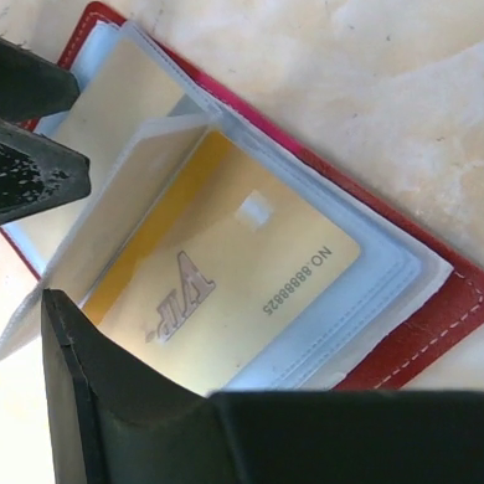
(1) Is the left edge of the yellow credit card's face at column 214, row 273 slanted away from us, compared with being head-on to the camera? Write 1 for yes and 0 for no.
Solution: 1
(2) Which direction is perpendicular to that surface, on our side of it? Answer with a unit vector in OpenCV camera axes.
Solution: x=-0.40, y=0.02, z=-0.91
